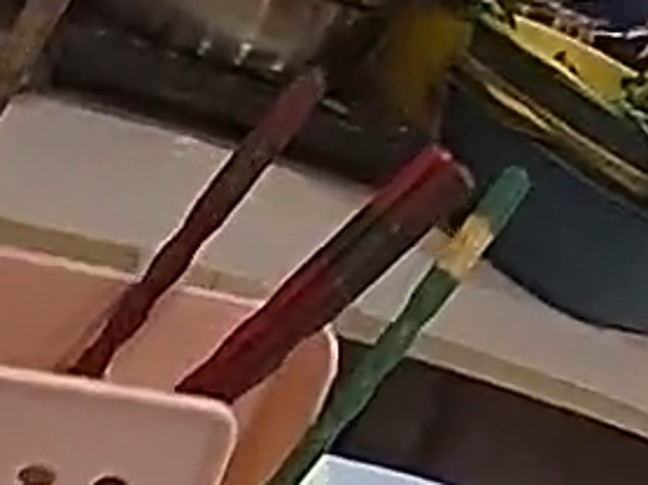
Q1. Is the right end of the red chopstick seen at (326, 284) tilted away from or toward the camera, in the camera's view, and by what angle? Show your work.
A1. Ends: right (455, 161); left (194, 406)
Axis, left to right (right, down, forward): (0.73, -0.68, -0.07)
Result: 5 deg toward

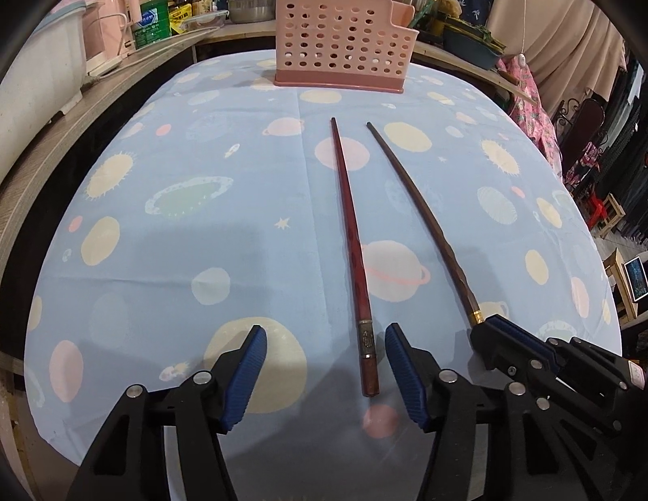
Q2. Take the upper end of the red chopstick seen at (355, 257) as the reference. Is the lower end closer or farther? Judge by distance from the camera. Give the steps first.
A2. Ends: lower (371, 397); upper (332, 117)
Axis, upper to lower (right, down, forward): (0.06, 0.86, -0.51)
Result: Closer

